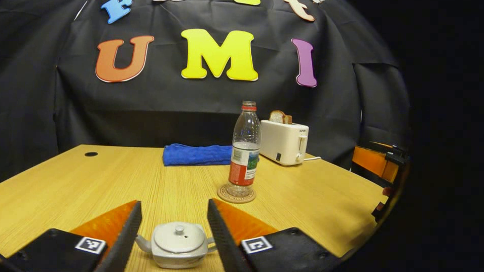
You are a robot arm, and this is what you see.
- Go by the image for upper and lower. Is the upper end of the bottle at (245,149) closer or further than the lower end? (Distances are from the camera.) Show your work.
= Ends: upper (247,101); lower (237,196)
Axis, lower to upper (right, down, forward): (0.07, -0.99, -0.12)
Result: closer
